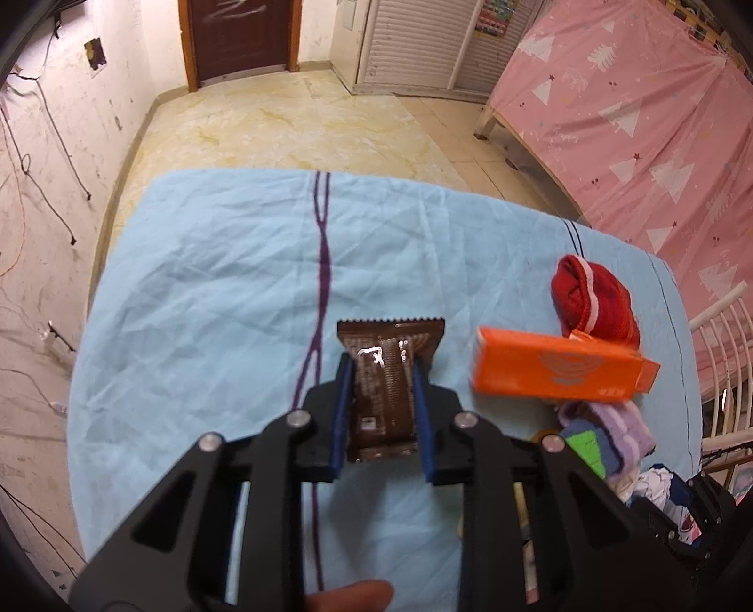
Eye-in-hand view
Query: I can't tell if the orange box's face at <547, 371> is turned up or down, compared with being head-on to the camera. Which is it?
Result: down
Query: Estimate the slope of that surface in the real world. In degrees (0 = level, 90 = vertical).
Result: 36 degrees
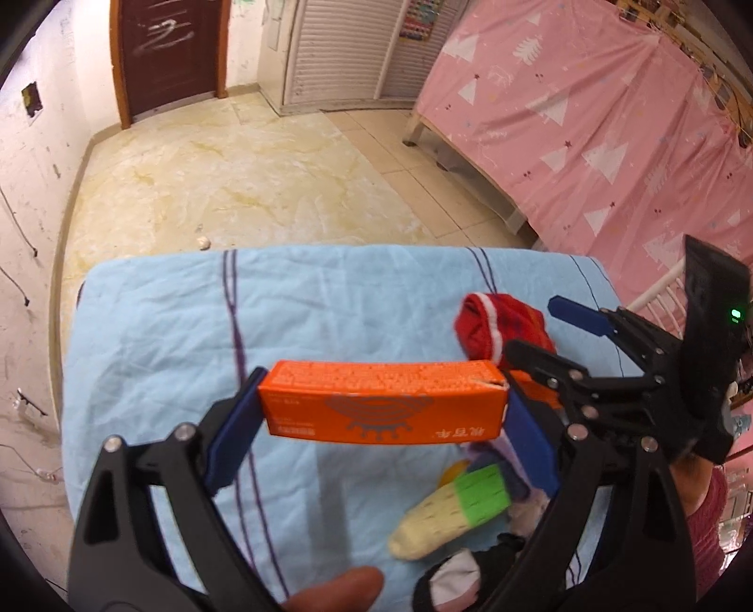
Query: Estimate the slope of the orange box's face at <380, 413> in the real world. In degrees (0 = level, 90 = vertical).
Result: 45 degrees
